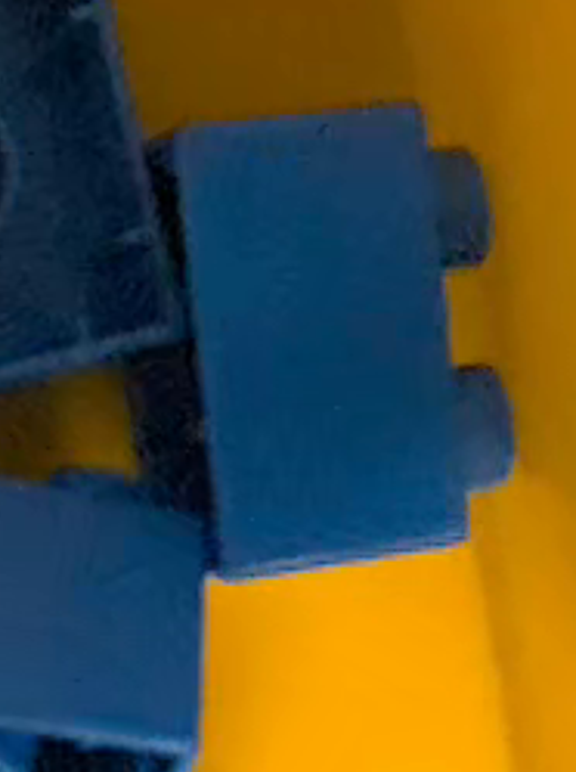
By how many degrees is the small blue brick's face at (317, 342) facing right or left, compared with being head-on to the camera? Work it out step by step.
Normal (right, down, forward): x=0.17, y=-0.07, z=-0.98
Result: 10 degrees right
